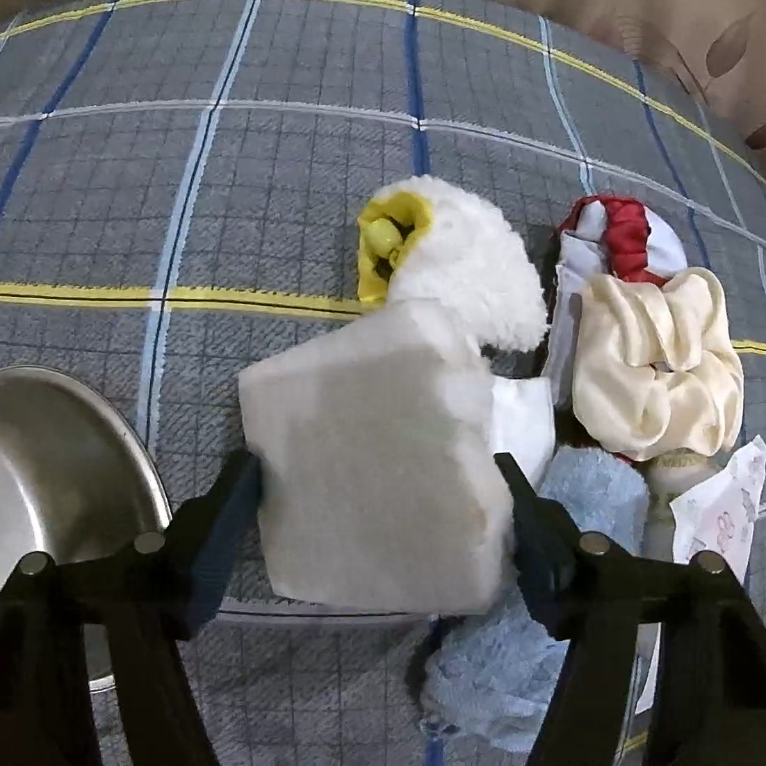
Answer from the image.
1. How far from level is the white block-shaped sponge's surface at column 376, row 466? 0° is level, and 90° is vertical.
44°
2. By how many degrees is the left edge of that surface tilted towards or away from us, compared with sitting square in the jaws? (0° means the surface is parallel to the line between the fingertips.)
31° away
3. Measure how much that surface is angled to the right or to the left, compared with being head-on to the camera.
31° left
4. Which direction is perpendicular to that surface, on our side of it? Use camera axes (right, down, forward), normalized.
x=-0.48, y=0.03, z=-0.87
